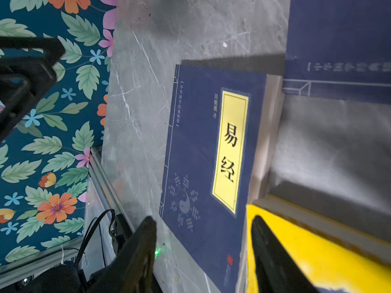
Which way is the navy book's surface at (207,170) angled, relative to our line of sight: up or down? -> down
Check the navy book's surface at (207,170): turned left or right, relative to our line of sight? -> left
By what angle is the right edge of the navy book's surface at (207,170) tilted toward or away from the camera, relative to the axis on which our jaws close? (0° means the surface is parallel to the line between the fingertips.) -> toward by 52 degrees
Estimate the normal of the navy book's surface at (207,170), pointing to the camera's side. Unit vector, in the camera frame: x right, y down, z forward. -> (-0.80, 0.10, -0.60)
